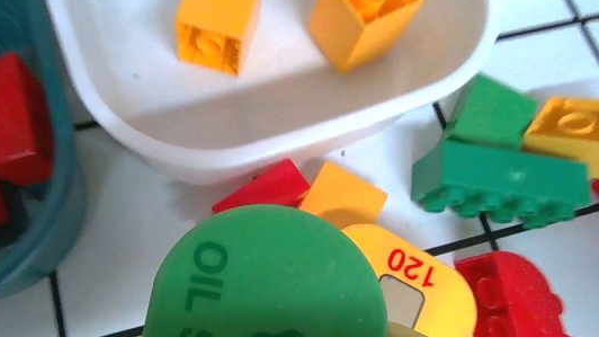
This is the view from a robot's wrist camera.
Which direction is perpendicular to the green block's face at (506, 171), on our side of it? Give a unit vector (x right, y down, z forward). [0.17, -0.31, -0.94]
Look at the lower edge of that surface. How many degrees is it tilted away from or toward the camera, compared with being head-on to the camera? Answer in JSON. {"direction": "toward", "degrees": 20}
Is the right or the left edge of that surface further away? right
